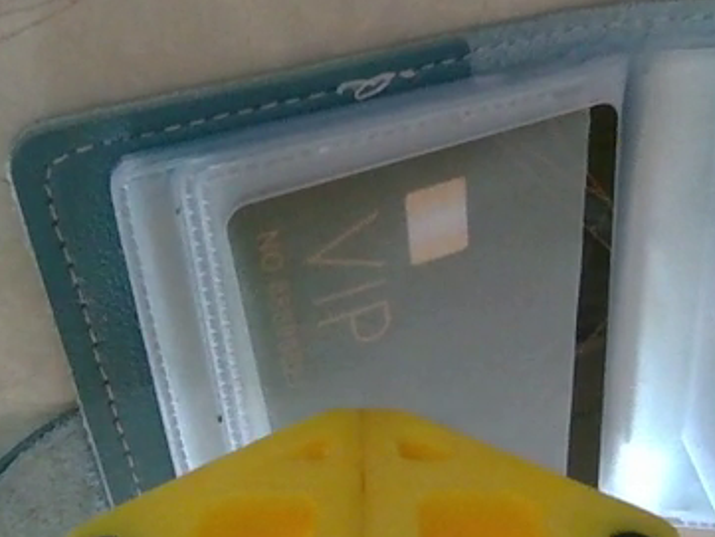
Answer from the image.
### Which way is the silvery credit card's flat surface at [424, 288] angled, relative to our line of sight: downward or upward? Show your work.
Normal (right, down, forward): (0.36, 0.46, -0.81)
Result: down

